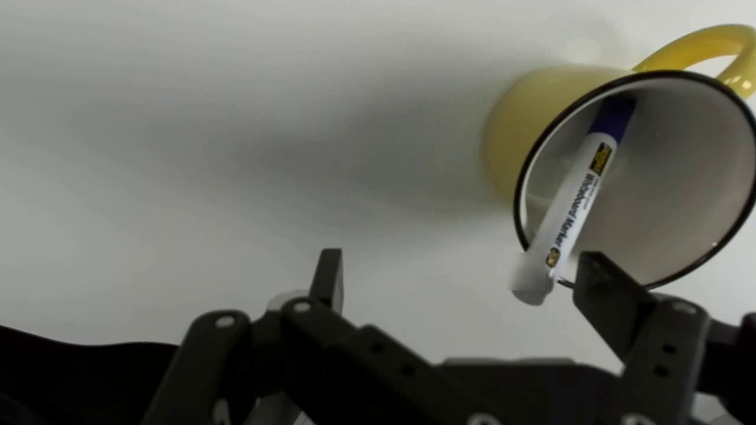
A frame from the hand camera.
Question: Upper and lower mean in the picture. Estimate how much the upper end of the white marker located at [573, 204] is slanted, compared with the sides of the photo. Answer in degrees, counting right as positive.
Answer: 26

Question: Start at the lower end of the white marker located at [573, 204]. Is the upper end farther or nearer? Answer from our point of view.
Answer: farther

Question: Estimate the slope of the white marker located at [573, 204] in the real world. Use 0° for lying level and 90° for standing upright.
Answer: 37°

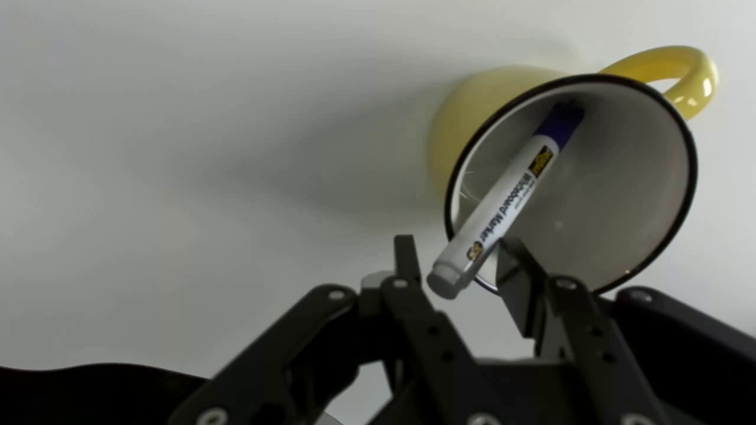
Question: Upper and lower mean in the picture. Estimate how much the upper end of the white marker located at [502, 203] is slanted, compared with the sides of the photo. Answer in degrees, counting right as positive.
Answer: 37

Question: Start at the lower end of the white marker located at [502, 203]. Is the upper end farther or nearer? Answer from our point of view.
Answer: farther

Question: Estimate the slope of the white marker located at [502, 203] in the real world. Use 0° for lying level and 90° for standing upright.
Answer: 42°

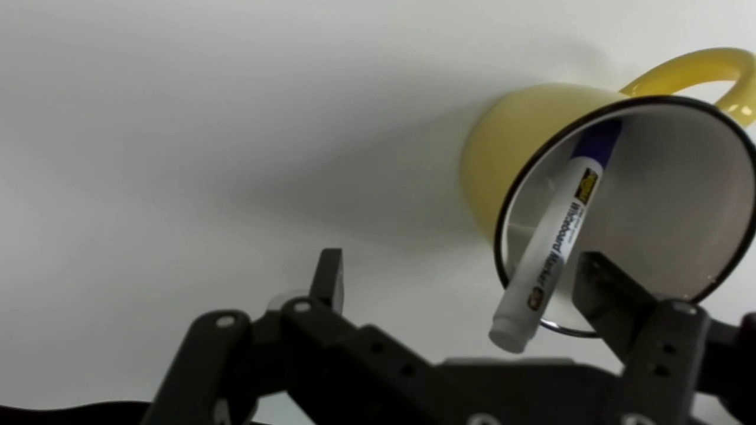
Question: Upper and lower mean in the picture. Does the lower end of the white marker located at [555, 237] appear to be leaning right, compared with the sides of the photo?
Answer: no

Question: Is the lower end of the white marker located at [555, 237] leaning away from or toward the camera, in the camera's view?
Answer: toward

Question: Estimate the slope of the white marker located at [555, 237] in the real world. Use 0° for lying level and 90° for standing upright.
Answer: 41°

